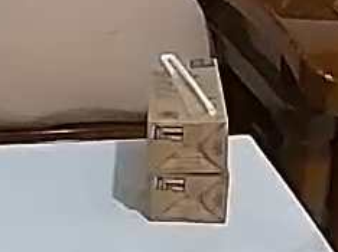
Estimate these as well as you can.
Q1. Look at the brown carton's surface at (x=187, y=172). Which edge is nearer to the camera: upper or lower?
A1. Upper

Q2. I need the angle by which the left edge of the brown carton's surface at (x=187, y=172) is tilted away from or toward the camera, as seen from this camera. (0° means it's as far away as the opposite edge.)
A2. Toward by 1 degree

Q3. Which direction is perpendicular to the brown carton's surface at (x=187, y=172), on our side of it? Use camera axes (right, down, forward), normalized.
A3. x=0.00, y=0.42, z=-0.91

